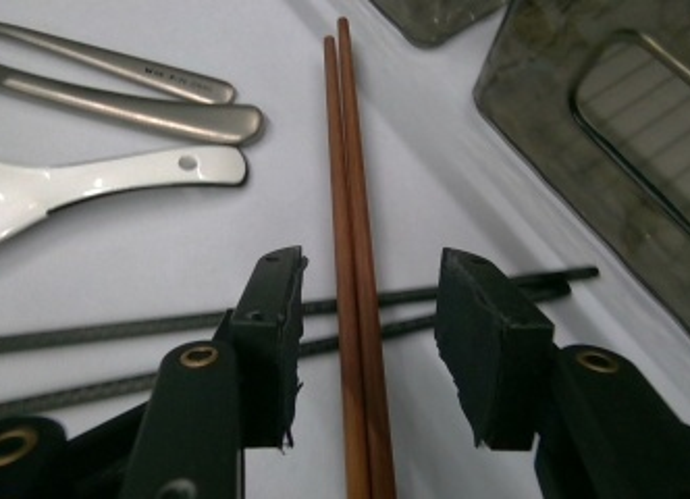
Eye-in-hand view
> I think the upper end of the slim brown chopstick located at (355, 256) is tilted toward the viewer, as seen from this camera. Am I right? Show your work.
Ends: upper (336, 20); lower (373, 498)
Axis, lower to upper (right, down, forward): (-0.06, -0.91, 0.41)
Result: no
